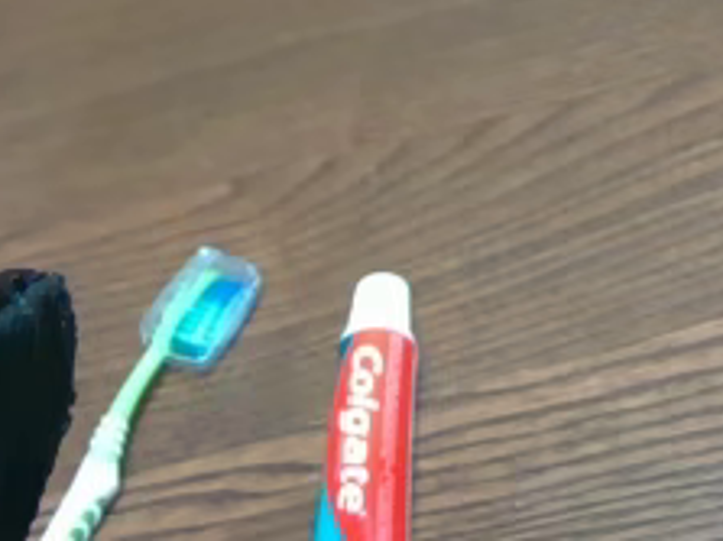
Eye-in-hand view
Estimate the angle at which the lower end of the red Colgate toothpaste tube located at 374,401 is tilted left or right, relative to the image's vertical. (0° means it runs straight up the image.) 4 degrees left
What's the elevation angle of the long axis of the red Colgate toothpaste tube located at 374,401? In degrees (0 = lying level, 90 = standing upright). 7 degrees
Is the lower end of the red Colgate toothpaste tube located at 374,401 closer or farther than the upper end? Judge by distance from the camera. Closer
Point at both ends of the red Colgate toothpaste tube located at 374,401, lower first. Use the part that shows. 364,539 and 384,273
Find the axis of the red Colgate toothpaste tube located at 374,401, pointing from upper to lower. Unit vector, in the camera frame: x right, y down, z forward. x=-0.06, y=0.79, z=-0.61
